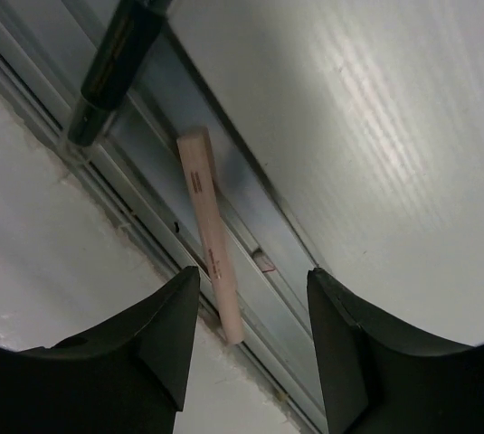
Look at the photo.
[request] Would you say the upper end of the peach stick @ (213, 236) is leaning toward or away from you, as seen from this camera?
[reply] toward
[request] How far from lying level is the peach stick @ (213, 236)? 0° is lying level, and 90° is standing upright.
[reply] 1 degree
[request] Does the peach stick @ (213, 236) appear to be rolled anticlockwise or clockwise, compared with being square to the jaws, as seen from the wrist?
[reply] anticlockwise
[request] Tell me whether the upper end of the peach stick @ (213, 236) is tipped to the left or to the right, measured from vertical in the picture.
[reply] left
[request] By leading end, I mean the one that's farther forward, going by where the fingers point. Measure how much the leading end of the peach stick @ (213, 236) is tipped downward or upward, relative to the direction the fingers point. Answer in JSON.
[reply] {"direction": "up", "degrees": 67}
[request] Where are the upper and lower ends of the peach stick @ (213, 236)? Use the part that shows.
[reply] (188, 129) and (238, 343)
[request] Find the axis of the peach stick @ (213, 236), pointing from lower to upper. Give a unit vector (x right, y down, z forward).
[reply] (-0.17, -0.89, -0.41)
